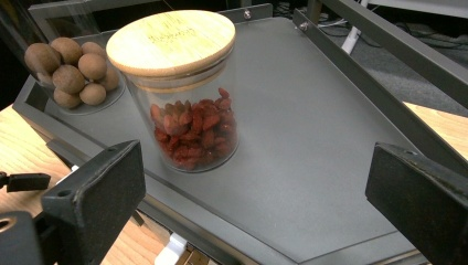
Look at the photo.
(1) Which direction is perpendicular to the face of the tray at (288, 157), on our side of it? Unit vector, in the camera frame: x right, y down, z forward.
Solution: x=-0.05, y=-0.66, z=-0.75
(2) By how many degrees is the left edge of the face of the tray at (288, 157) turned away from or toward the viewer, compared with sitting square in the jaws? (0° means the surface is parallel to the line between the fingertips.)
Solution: 4 degrees away
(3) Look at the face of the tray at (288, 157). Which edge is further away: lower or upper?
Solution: Upper
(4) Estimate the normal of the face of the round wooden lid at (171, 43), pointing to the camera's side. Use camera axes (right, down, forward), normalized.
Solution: x=-0.06, y=-0.68, z=-0.73
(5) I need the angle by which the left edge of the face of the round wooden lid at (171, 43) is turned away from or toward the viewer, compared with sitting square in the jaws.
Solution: 4 degrees away
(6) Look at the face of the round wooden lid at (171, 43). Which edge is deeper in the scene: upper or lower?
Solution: Upper
